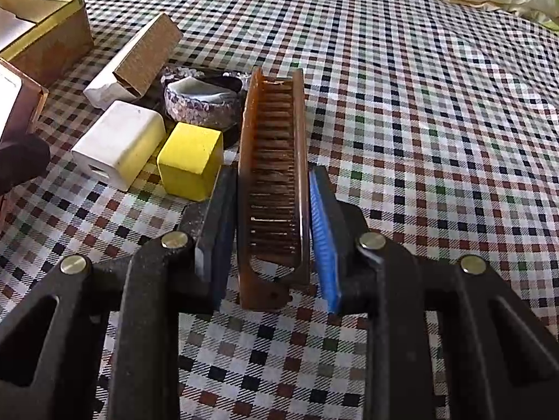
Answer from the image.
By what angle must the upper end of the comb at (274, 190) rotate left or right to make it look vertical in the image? 0 degrees.
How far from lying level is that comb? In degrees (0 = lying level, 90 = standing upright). 15 degrees.
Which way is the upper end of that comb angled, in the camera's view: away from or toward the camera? Away.
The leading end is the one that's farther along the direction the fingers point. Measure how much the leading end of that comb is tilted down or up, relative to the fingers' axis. Up by 38 degrees.
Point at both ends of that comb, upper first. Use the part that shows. (274, 68) and (274, 311)
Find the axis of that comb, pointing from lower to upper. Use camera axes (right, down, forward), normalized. (-0.01, -0.96, 0.28)
